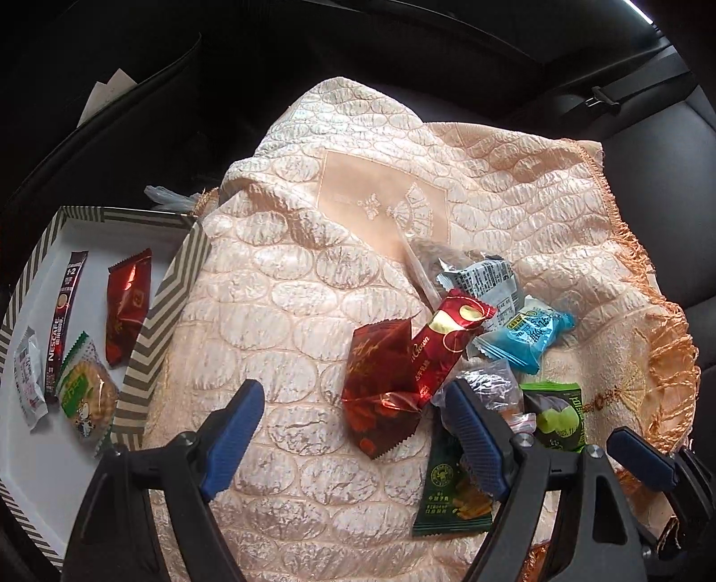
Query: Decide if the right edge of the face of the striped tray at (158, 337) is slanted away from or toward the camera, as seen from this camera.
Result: Away from the camera
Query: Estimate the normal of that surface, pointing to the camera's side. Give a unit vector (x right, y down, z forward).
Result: (0.97, 0.23, 0.04)
